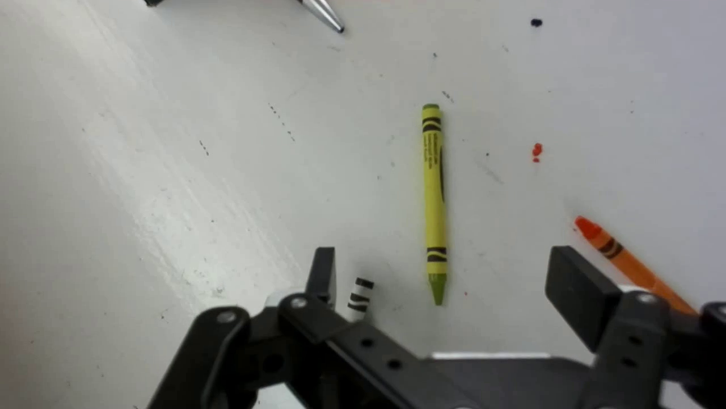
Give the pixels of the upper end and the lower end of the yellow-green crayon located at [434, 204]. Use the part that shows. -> [431, 103] and [438, 305]
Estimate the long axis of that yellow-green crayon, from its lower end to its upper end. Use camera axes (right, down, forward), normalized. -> (-0.01, -0.99, 0.16)
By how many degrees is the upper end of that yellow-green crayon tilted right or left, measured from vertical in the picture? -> left by 2°
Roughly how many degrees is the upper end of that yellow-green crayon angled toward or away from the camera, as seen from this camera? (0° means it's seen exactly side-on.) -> away by 10°
